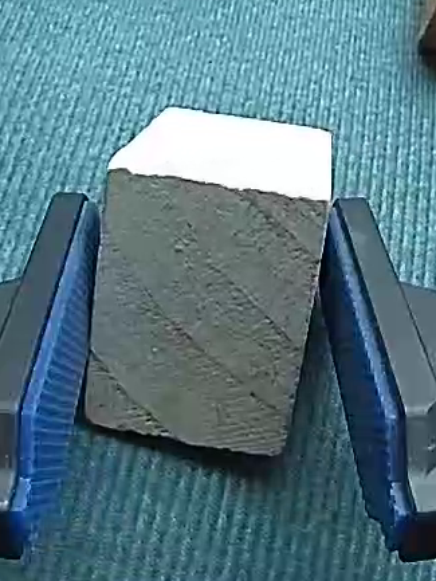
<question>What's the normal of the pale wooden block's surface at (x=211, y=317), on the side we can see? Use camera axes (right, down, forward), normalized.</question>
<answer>x=-0.14, y=0.40, z=-0.91</answer>
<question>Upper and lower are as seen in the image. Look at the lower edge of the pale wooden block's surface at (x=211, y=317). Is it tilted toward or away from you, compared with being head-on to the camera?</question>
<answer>away</answer>
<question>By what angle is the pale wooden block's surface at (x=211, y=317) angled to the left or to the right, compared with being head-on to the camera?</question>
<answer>left by 9 degrees</answer>
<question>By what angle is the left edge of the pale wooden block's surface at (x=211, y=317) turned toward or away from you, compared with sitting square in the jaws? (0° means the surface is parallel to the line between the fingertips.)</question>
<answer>away by 10 degrees</answer>
